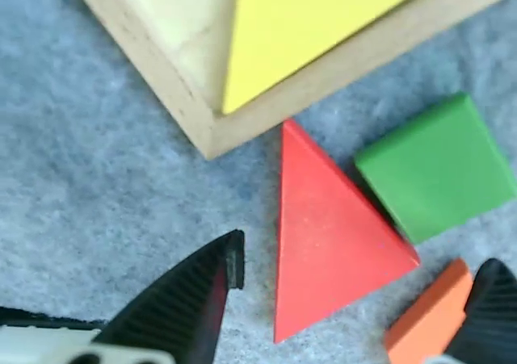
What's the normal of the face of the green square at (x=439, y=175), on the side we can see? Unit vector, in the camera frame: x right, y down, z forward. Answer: (-0.13, 0.45, -0.88)
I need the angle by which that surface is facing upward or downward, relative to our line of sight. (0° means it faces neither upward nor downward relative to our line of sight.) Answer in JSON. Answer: {"direction": "down", "degrees": 27}
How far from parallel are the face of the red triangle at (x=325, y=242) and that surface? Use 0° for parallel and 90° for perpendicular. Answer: 3 degrees
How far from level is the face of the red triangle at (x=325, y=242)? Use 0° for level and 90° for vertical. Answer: 0 degrees
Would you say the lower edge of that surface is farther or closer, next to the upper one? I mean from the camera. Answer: farther
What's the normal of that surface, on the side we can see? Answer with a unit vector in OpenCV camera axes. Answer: (-0.10, 0.49, -0.87)
